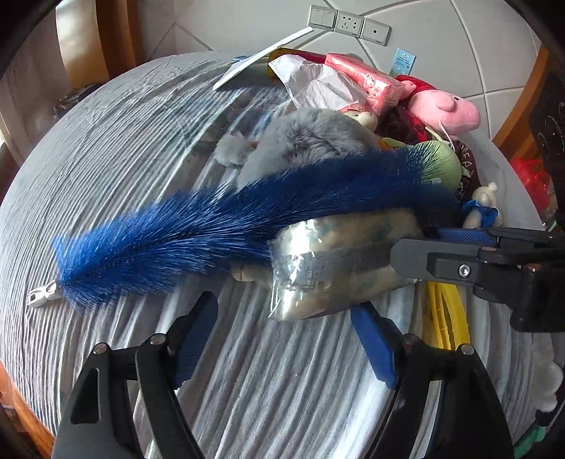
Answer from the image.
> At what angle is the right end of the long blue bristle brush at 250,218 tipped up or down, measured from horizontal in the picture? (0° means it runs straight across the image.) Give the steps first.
Ends: right 452,173; left 57,281
Result: 15 degrees up
